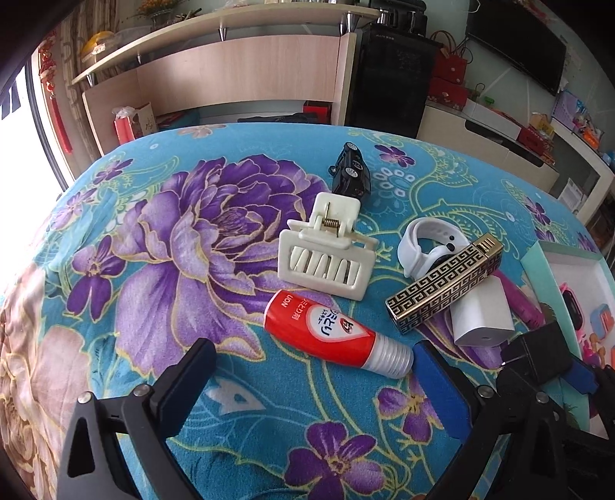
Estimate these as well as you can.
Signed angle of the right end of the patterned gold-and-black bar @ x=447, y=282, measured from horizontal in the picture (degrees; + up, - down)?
35
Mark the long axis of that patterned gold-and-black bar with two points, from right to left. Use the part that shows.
x=500, y=241 and x=391, y=318
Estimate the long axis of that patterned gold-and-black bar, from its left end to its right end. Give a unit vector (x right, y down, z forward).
(0.86, -0.51, -0.06)
